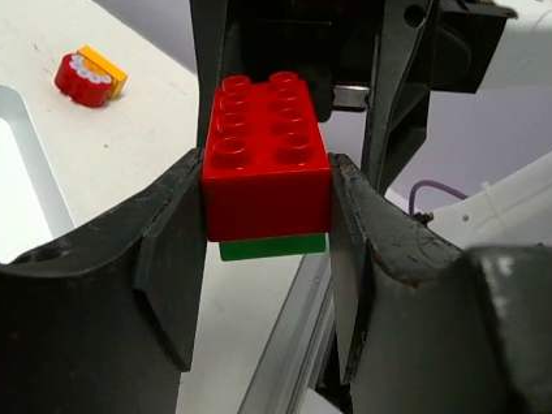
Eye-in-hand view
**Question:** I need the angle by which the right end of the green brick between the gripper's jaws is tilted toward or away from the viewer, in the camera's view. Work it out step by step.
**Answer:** Ends: right x=325, y=243; left x=220, y=251
Axis, left to right (right, down, forward): x=1.00, y=-0.08, z=-0.04
Result: 3 degrees toward

